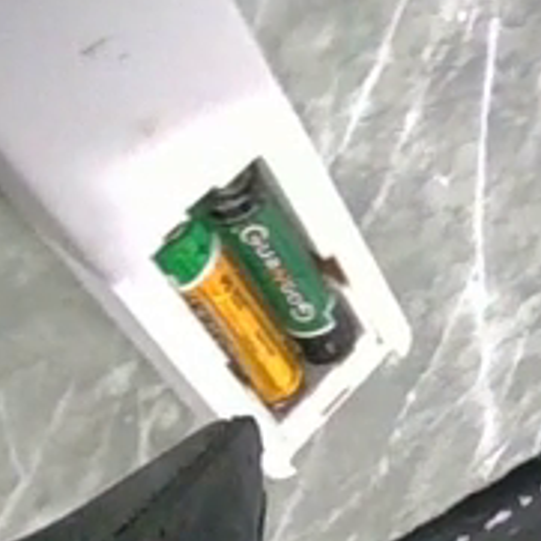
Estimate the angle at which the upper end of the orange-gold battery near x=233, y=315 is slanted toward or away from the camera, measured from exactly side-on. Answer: 47° toward
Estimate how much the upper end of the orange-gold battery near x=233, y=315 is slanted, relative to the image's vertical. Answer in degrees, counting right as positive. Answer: -35
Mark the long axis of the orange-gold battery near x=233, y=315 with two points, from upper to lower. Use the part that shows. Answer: x=173, y=231 and x=292, y=399
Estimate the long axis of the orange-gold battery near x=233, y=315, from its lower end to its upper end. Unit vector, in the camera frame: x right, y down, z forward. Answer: (-0.37, -0.59, -0.72)
